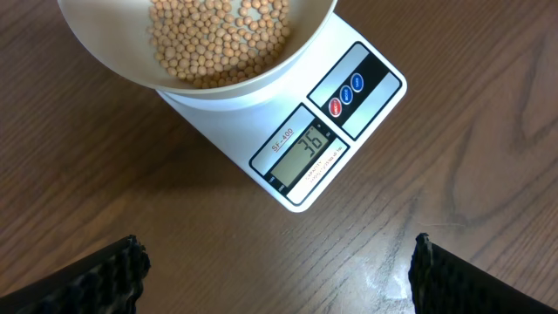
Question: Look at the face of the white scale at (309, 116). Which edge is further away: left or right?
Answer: The right edge

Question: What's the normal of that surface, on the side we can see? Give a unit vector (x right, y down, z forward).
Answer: x=0.08, y=-0.04, z=-1.00

